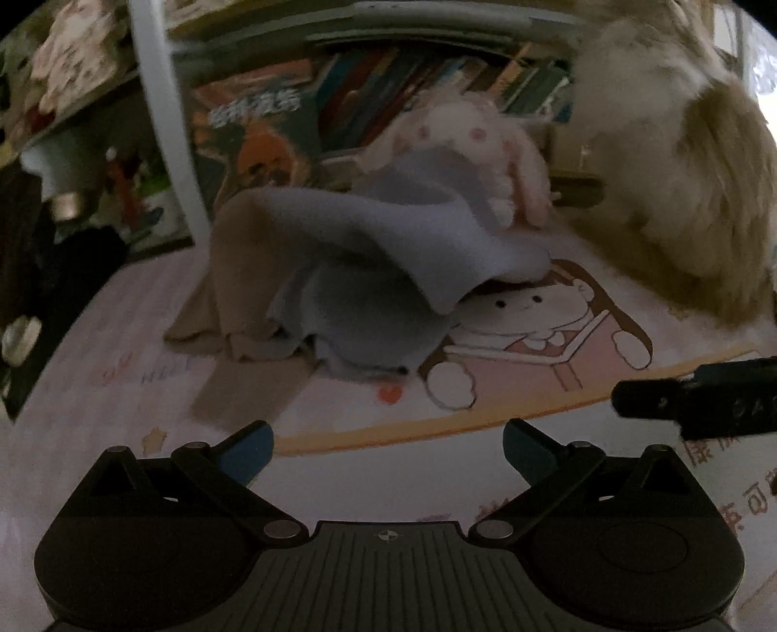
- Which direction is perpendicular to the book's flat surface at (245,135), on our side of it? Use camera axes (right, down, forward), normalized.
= x=-0.11, y=0.44, z=-0.89
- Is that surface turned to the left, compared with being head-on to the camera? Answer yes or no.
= Yes
